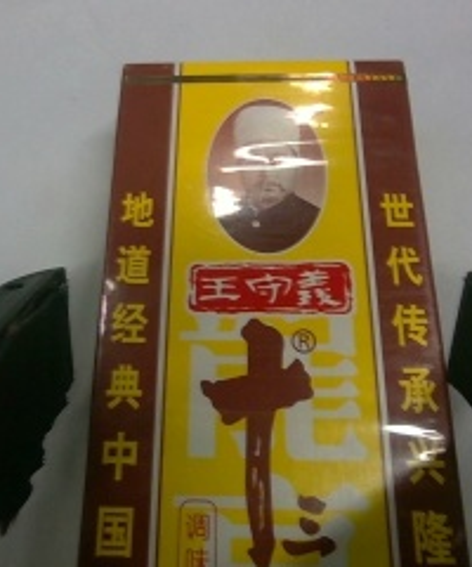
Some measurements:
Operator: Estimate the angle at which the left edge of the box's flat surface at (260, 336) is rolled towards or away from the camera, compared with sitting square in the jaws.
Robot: 2° away
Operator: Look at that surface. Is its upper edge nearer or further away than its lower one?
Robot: Further away
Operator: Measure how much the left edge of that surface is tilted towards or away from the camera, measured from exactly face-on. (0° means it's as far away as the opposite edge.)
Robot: 3° towards
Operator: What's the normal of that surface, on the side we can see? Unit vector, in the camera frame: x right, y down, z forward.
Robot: (0.01, -0.34, -0.94)
